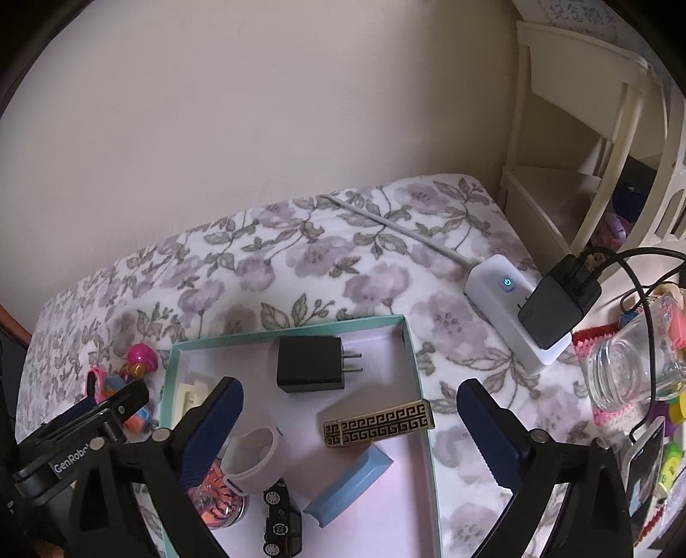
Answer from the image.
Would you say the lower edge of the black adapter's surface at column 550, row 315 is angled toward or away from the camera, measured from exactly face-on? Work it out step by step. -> Normal (right, down, forward): (-0.86, 0.48, -0.13)
Result: Away from the camera
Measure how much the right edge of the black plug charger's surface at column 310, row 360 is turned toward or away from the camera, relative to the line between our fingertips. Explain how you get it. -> Normal (right, down, forward): (-0.08, -0.60, -0.80)
Line between the fingertips: (1.00, 0.00, -0.02)
Result: 4° toward the camera
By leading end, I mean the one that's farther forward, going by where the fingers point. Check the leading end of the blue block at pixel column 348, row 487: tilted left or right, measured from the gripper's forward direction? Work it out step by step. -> Ends: right column 383, row 451; left column 311, row 520
Axis, left to right (right, down, forward): (0.68, -0.64, 0.36)
Fingers: (0.02, -0.17, 0.99)
Result: Right
